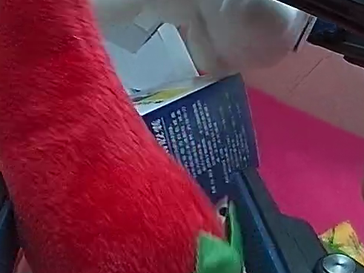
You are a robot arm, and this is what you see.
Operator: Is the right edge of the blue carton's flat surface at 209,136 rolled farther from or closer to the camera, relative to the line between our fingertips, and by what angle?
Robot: Farther by 42 degrees
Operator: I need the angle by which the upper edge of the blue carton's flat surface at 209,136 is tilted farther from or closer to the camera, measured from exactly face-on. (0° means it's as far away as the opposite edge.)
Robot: Farther by 3 degrees
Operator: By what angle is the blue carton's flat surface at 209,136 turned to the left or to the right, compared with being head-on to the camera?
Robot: Right by 53 degrees
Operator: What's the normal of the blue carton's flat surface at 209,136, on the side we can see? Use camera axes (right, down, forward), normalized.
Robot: x=0.76, y=-0.03, z=-0.65
